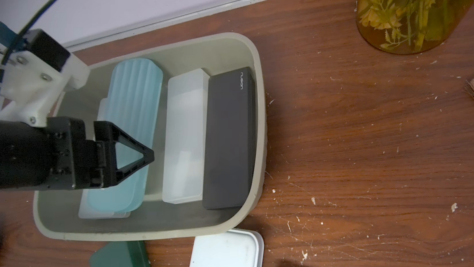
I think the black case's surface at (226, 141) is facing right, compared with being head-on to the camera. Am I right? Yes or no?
no
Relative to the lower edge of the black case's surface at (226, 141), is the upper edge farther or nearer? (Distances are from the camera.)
farther
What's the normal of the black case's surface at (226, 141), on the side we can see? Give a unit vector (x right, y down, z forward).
(-0.45, -0.41, -0.79)
